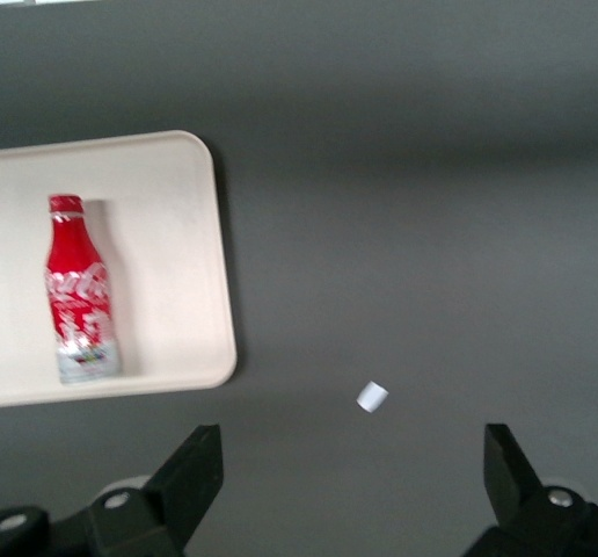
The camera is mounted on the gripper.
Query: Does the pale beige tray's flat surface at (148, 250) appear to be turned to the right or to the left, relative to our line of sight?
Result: To the left.
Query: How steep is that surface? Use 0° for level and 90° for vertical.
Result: 0 degrees.
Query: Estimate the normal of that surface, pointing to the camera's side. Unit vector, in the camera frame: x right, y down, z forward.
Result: x=-0.19, y=0.05, z=-0.98
